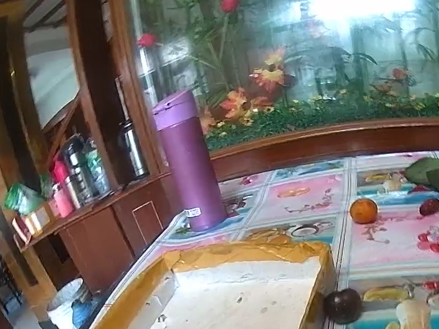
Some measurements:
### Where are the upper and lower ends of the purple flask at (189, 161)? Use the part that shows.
(170, 94) and (212, 227)

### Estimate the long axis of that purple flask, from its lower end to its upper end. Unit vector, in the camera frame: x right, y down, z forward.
(-0.31, -0.94, -0.15)

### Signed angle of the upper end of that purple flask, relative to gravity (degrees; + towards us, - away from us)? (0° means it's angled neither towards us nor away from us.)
-1

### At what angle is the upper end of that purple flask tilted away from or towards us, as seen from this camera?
7° towards

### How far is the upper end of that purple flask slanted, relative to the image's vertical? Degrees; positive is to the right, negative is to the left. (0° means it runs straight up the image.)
-17

